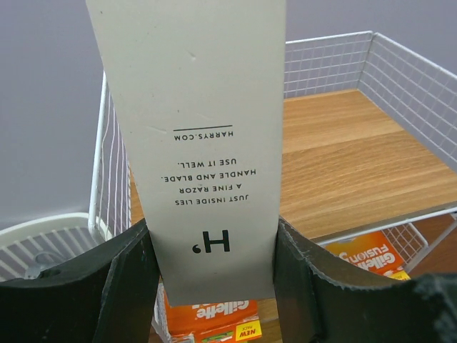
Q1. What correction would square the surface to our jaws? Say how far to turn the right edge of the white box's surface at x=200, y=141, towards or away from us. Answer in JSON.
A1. {"turn": "towards", "degrees": 3}

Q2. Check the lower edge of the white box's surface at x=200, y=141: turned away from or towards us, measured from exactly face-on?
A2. away

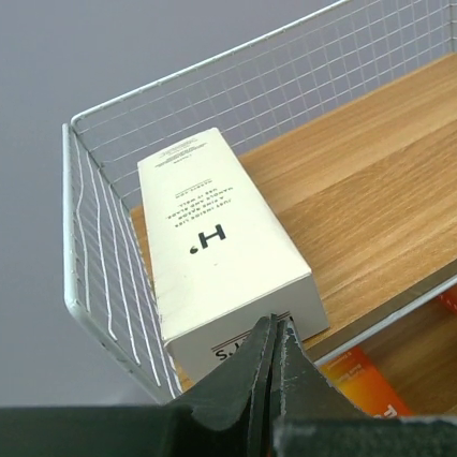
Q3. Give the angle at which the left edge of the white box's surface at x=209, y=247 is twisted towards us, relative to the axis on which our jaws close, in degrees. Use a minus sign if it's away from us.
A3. -16

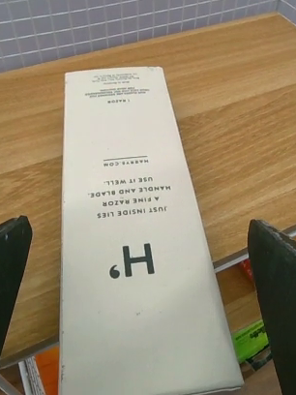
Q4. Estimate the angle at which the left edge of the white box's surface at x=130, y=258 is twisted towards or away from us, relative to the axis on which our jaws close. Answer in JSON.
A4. {"direction": "towards", "degrees": 2}

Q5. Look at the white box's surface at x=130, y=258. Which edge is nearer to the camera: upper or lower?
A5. lower

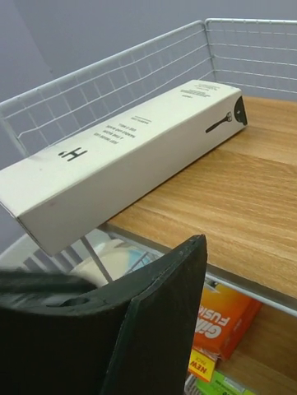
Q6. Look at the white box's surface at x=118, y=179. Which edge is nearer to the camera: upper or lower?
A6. upper

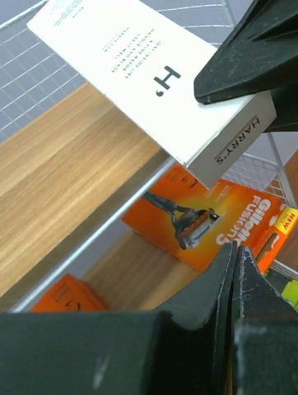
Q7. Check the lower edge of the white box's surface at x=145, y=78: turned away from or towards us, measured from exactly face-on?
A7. towards

